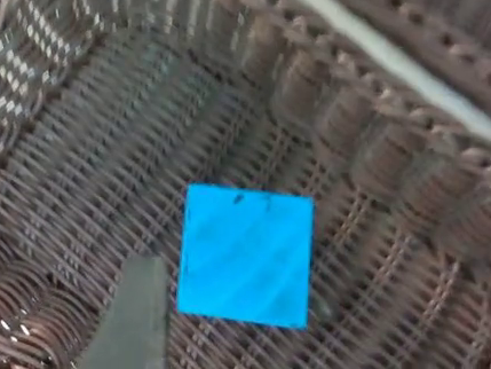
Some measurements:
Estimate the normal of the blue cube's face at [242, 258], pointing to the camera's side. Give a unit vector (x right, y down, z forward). (0.09, -0.09, -0.99)
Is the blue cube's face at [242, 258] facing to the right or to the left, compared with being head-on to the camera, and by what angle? Right by 5 deg.
